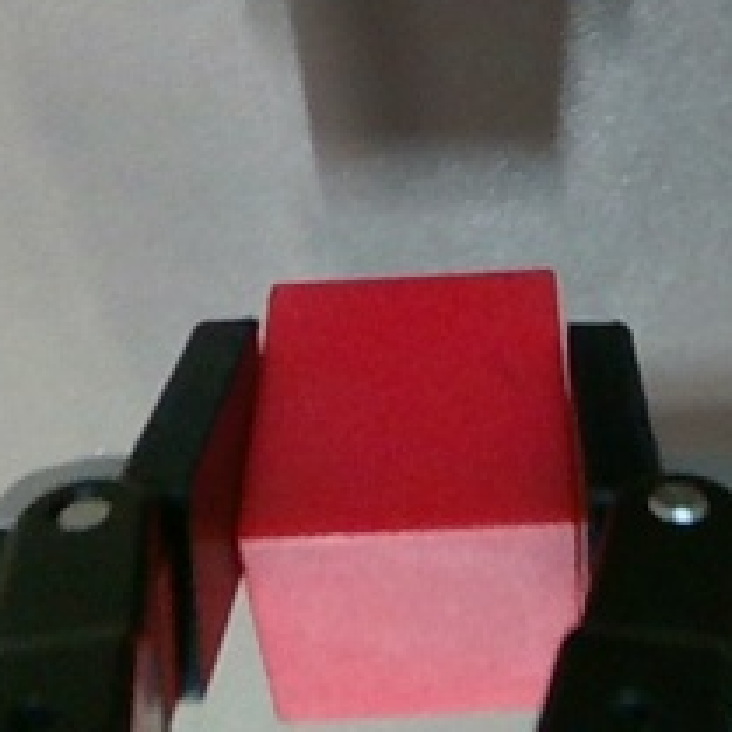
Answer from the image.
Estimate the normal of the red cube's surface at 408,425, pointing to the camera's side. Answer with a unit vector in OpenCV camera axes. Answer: (-0.10, -0.70, -0.71)
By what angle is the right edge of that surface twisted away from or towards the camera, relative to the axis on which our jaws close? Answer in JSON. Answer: {"direction": "towards", "degrees": 2}
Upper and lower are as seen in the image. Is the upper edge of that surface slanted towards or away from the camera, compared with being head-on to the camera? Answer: Away
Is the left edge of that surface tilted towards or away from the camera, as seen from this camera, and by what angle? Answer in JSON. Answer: {"direction": "away", "degrees": 6}
